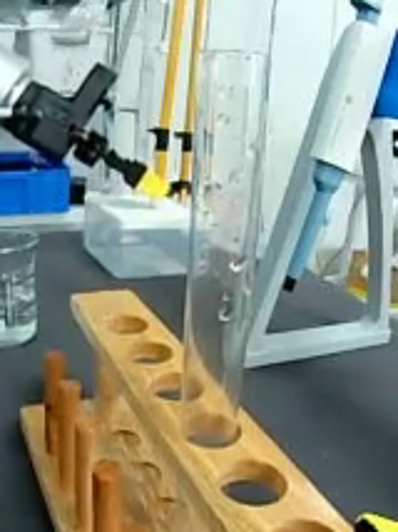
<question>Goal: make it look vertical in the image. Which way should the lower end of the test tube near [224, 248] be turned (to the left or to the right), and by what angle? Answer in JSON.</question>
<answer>{"turn": "right", "degrees": 4}</answer>
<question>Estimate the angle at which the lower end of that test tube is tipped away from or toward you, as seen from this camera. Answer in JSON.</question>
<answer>{"direction": "away", "degrees": 19}</answer>
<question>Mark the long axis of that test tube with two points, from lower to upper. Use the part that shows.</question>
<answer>[208, 446] and [235, 51]</answer>
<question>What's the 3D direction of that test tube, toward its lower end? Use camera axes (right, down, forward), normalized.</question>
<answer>[-0.05, 0.95, 0.32]</answer>
